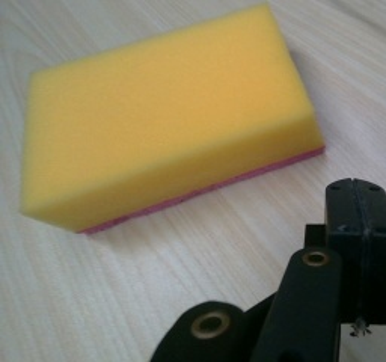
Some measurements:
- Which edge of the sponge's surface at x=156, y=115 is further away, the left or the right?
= the left edge
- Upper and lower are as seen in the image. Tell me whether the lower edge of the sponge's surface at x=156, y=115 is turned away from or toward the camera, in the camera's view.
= toward the camera
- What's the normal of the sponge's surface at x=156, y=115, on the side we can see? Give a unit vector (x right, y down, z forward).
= (-0.42, -0.41, -0.81)
